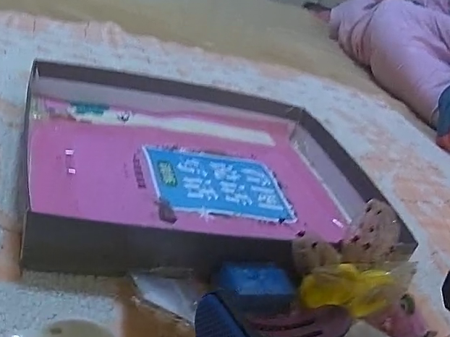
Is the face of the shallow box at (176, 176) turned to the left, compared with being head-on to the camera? Nope
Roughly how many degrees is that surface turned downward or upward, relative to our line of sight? 58 degrees upward
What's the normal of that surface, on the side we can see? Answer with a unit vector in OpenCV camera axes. x=0.35, y=-0.82, z=-0.46
